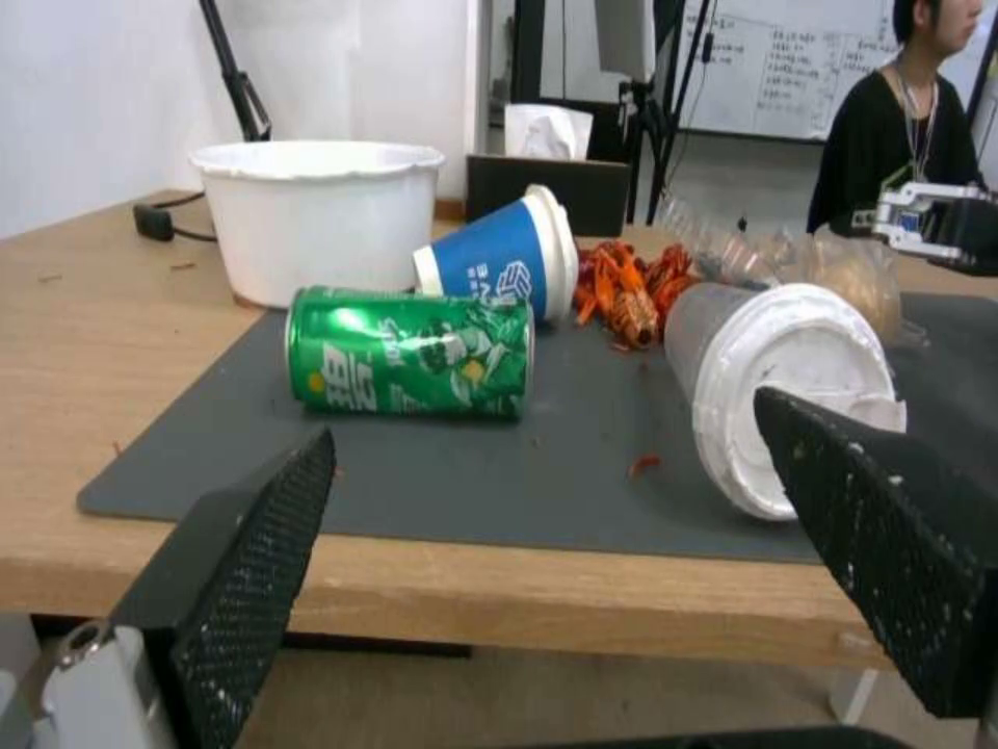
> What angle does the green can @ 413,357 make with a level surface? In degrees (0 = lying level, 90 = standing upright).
2°
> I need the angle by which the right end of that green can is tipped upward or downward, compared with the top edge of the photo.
downward by 5°
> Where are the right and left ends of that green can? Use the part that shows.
533,366 and 284,346
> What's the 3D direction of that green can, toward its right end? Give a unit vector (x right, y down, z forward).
x=1.00, y=0.06, z=0.03
